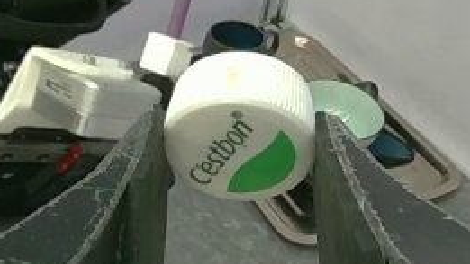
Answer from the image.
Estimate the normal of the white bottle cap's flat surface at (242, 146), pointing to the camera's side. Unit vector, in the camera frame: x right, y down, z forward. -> (-0.02, 0.71, -0.70)
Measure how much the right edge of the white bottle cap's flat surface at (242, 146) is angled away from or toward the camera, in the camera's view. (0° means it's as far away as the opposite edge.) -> 1° toward.
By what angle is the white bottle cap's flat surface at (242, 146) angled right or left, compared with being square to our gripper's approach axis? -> 1° left.
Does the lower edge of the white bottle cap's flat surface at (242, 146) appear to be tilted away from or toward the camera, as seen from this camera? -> Away.
